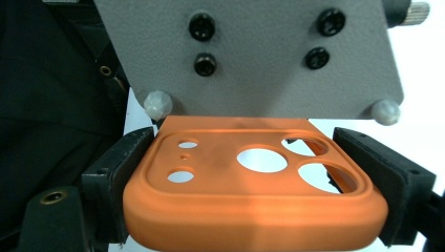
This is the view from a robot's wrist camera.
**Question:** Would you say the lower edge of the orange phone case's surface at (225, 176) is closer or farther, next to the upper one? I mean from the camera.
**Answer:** Closer.

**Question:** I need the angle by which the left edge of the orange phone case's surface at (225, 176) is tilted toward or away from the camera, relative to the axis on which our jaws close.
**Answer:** Away by 1°.

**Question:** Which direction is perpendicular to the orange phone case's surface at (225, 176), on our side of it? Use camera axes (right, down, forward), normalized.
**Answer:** [0.00, -0.88, -0.47]

